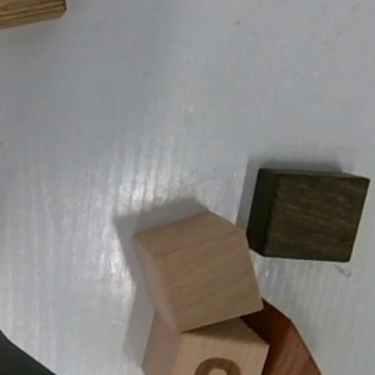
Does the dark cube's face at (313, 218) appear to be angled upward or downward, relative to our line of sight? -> Downward
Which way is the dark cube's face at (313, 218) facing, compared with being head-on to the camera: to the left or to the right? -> To the right
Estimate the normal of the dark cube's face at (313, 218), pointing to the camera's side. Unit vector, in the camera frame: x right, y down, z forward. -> (0.29, 0.14, -0.95)
